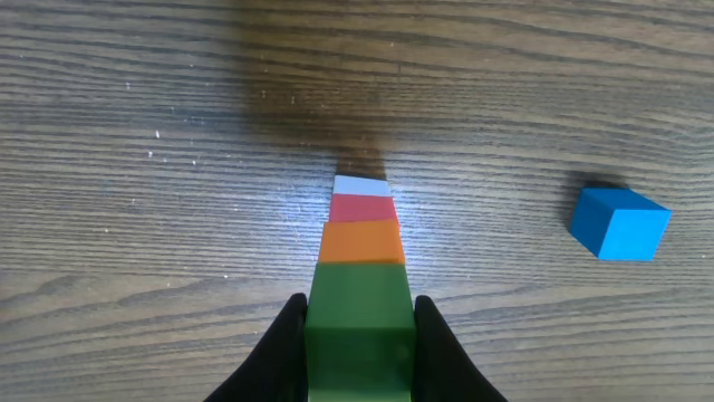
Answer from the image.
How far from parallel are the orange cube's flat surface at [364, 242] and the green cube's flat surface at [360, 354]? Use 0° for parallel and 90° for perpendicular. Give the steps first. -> Normal (right, down, forward): [0.01, -0.90, -0.43]
Other normal: [-0.01, 0.21, -0.98]
Result: 77 degrees
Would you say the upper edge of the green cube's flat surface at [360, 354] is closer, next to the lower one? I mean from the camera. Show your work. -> Normal (right, down, forward): [-0.01, 0.21, -0.98]
Result: yes
